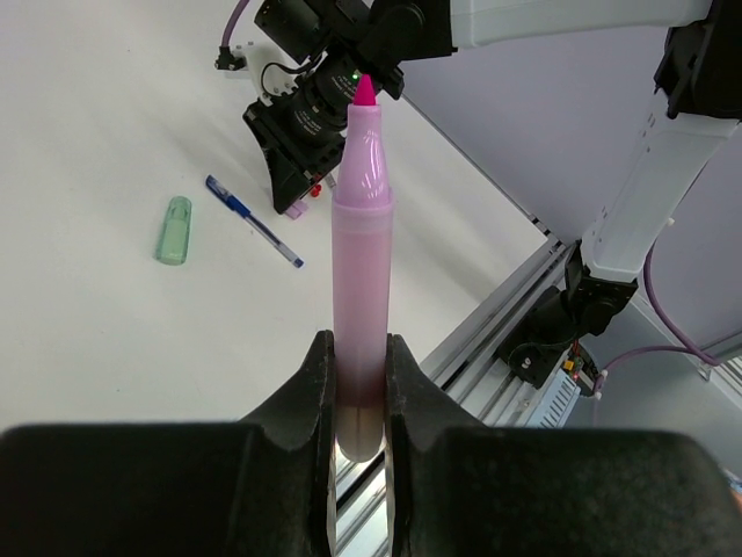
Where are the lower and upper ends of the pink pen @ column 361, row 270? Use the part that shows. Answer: column 359, row 461 and column 363, row 75
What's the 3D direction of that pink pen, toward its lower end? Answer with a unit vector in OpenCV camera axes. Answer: (-0.02, 0.92, 0.39)
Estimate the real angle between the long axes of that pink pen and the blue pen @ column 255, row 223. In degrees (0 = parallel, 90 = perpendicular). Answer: 53°
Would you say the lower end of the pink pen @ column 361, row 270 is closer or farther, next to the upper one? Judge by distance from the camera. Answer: farther
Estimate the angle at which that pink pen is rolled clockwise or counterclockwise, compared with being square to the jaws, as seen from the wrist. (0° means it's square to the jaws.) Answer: 0°
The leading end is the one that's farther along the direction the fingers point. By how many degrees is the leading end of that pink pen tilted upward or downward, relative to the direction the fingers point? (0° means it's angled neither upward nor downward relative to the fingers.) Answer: 64° upward
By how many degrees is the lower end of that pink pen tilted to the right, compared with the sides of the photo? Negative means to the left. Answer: -1
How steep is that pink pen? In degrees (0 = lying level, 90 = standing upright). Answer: 53°
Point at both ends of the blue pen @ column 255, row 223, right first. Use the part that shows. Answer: column 302, row 266 and column 206, row 178
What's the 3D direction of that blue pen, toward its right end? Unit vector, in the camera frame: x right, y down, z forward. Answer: (0.74, 0.67, -0.03)
